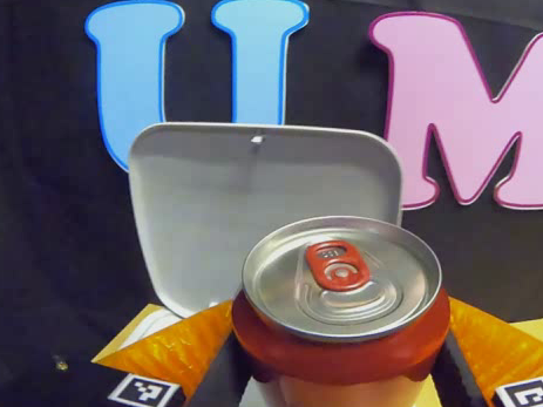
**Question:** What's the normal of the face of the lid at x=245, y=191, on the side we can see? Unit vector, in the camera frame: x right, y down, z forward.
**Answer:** x=-0.06, y=0.44, z=-0.90

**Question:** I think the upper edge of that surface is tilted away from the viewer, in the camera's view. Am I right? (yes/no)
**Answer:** no

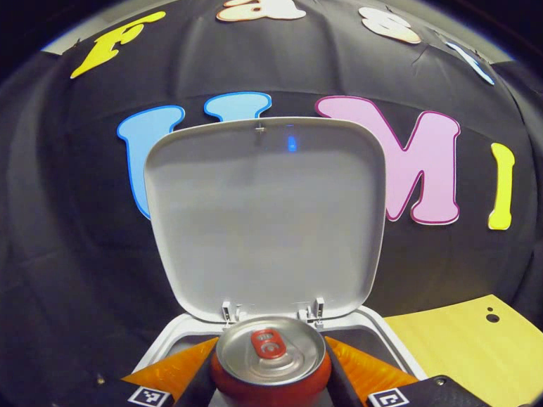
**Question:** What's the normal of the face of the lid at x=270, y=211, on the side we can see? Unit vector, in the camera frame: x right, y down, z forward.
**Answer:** x=0.06, y=0.17, z=-0.98

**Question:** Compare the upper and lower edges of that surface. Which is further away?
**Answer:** lower

